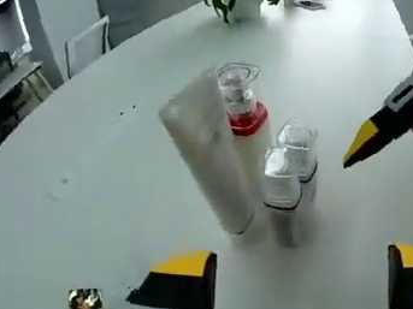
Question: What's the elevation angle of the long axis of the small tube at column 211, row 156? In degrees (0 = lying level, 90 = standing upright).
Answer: 86 degrees

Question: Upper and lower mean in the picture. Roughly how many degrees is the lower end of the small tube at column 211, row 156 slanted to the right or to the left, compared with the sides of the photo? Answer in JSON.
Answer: {"direction": "right", "degrees": 21}

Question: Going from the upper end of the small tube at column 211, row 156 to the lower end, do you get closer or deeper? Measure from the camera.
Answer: deeper

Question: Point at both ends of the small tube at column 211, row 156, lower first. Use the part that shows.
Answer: column 243, row 232 and column 184, row 77

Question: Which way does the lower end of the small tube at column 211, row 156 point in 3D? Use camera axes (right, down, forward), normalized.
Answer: (0.29, 0.73, 0.61)

